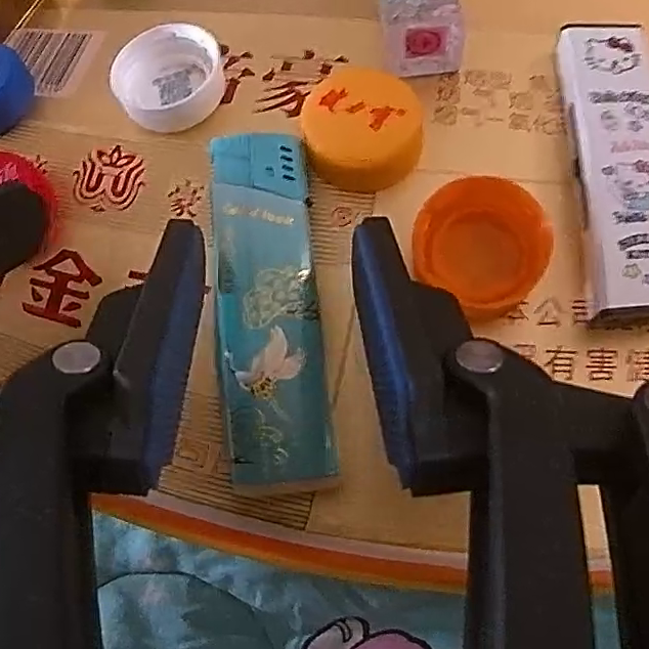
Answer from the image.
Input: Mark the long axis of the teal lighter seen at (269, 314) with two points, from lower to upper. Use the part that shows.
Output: (287, 492) and (254, 134)
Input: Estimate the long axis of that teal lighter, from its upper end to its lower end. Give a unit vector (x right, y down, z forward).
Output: x=0.12, y=0.96, z=-0.25
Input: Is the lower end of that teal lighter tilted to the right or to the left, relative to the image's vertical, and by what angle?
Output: right by 5°
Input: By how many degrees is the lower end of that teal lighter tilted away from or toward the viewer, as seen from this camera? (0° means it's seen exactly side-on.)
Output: toward by 17°
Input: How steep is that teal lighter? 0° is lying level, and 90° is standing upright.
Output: 3°
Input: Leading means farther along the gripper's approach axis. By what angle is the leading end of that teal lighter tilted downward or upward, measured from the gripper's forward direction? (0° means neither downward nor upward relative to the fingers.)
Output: up by 38°
